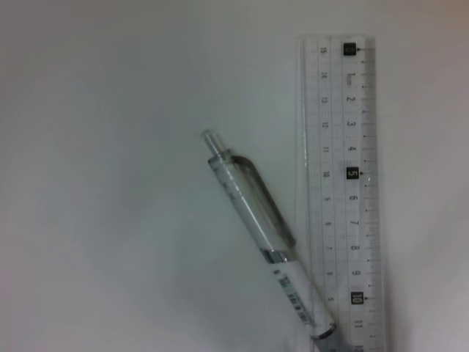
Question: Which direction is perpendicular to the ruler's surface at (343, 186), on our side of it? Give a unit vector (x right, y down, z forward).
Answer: [-0.13, 0.00, -0.99]

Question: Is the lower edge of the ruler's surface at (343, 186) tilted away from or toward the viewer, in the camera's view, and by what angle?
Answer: away by 2°

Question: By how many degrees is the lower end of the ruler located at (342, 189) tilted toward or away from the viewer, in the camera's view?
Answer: away by 2°

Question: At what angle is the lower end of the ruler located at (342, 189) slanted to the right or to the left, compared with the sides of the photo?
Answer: right by 3°

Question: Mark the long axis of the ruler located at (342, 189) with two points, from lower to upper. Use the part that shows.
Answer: (353, 351) and (334, 32)

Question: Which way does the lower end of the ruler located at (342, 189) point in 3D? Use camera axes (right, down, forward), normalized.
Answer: [0.06, 1.00, -0.01]

